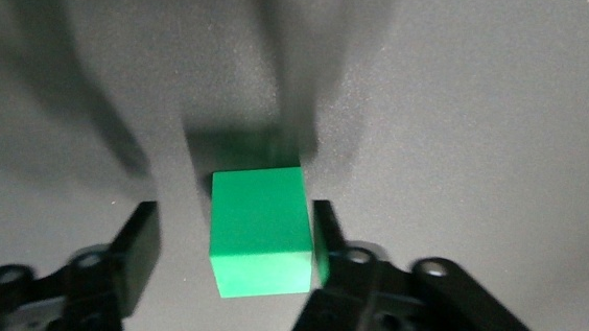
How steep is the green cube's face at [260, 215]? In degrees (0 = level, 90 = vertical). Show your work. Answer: Normal (right, down, forward): x=0.02, y=-0.58, z=-0.81
Up: x=0.10, y=0.80, z=-0.59
Result: 89 degrees
